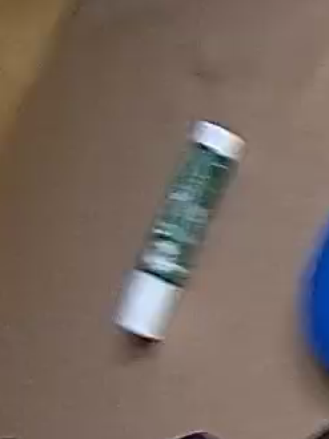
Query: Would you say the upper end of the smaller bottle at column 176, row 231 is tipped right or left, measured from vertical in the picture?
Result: Right
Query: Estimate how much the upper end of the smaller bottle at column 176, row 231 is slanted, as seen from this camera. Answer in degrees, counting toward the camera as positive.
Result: -2
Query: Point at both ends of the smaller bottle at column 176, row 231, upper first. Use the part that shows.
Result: column 222, row 127 and column 138, row 337
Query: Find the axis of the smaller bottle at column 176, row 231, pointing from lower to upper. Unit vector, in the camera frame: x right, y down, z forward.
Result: [0.41, -0.91, 0.03]
